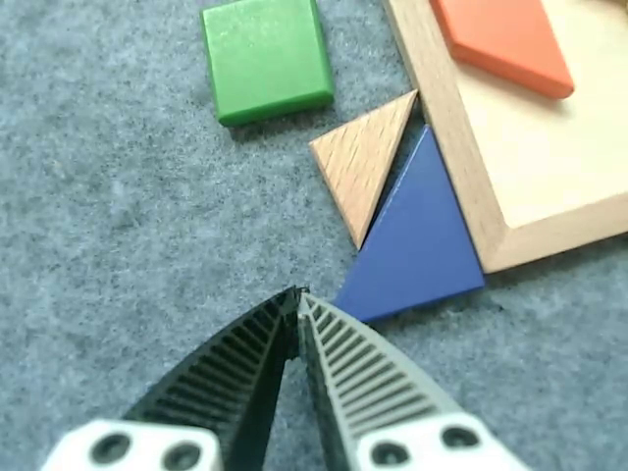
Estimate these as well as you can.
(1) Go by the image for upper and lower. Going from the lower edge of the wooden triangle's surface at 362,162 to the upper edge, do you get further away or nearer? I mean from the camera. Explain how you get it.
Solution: Normal (right, down, forward): [-0.10, -0.10, -0.99]
Result: further away
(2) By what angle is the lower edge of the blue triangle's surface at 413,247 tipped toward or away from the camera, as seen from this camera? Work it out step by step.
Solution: Normal (right, down, forward): [-0.11, -0.09, -0.99]
Result: 3° toward
